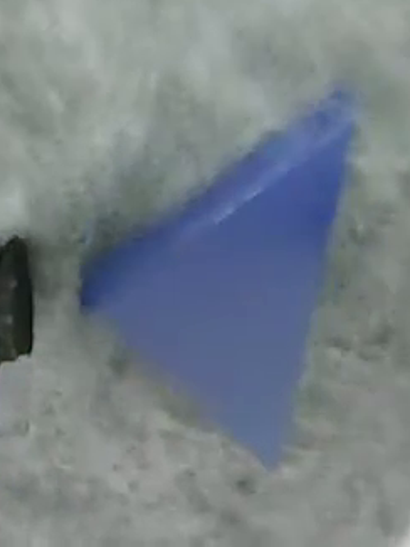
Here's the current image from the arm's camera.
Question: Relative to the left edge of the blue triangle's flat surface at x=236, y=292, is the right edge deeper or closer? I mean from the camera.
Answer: Deeper.

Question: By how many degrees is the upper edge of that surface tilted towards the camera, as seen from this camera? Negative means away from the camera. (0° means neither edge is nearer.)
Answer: 40

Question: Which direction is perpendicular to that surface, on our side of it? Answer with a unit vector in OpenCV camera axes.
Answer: x=0.22, y=0.60, z=-0.77

